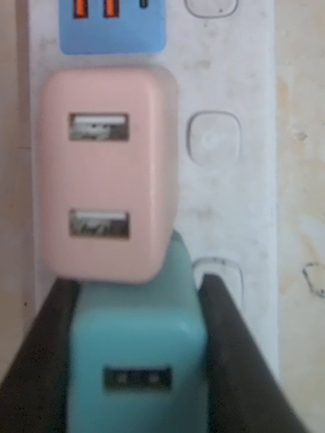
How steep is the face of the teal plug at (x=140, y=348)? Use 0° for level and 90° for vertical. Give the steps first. Normal (right, down, forward): x=0.05, y=0.36, z=-0.93
Up: x=-0.11, y=0.35, z=-0.93
Result: 9 degrees
